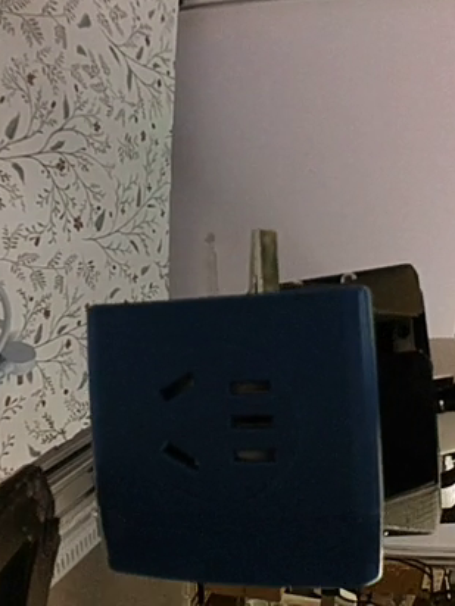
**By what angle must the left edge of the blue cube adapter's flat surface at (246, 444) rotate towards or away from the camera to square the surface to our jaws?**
turn it towards the camera by 8°

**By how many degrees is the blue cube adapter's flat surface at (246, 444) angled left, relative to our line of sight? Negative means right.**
11

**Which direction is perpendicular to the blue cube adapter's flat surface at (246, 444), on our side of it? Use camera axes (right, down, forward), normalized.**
x=-0.22, y=-0.04, z=-0.97

